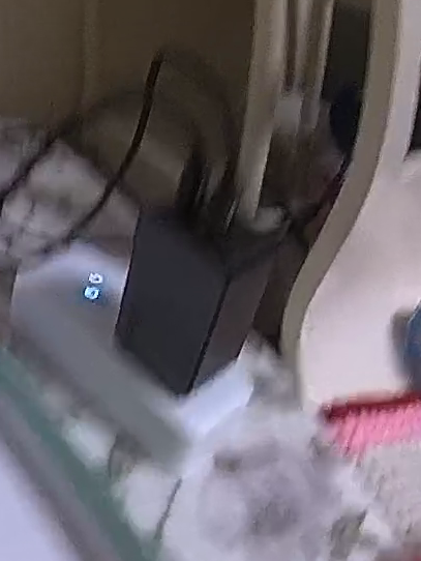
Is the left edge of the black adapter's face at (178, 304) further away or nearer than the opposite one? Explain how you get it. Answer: Normal (right, down, forward): x=-0.53, y=0.35, z=-0.77
Result: further away
